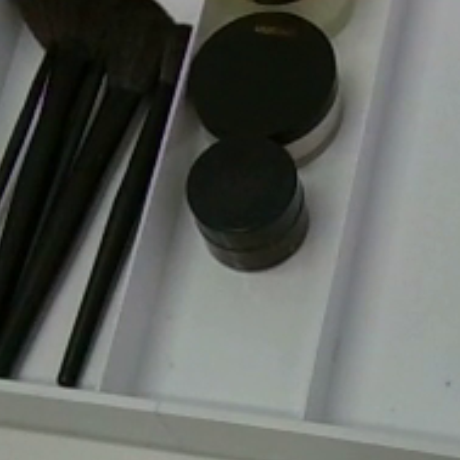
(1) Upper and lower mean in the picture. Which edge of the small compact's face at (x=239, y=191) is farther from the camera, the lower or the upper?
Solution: the upper edge
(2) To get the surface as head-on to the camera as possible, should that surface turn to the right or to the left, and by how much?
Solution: turn it 12 degrees to the right
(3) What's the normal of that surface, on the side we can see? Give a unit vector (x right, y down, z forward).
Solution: x=-0.18, y=-0.50, z=-0.85
